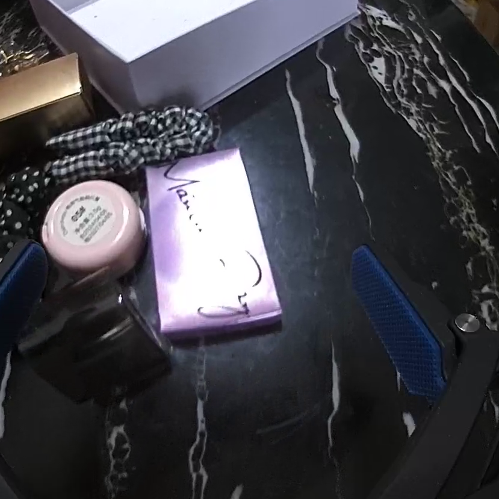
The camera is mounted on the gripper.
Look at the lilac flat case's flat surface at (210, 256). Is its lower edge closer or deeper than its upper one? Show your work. Normal (right, down, forward): [-0.01, -0.41, -0.91]
Result: Closer
